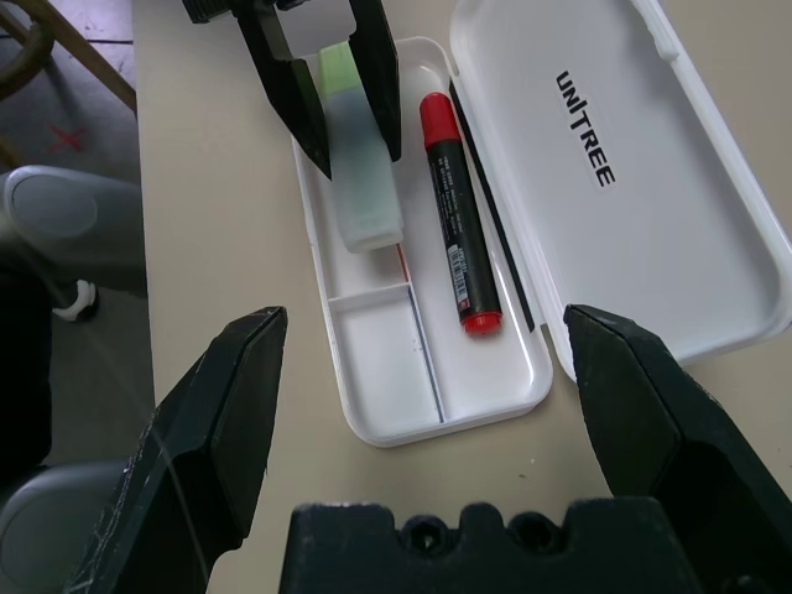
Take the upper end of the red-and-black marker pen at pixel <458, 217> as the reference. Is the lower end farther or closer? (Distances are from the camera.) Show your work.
Ends: lower <484, 334>; upper <431, 93>
Axis, upper to lower (right, down, forward): (0.15, 0.93, -0.33)
Result: closer
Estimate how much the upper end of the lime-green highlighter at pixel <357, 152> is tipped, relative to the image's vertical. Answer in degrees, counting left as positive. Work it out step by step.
Ends: upper <334, 44>; lower <378, 248>
Result: 12
